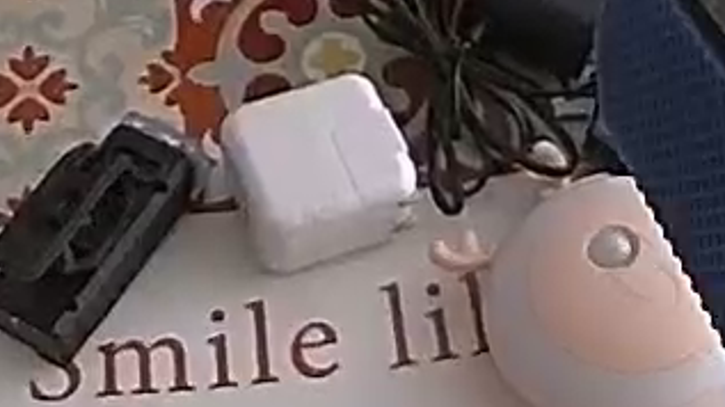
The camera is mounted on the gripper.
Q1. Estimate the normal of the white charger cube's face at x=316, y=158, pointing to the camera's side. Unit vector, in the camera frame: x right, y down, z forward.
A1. x=0.04, y=-0.50, z=-0.87

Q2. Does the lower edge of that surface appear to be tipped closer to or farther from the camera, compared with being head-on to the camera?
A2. Closer

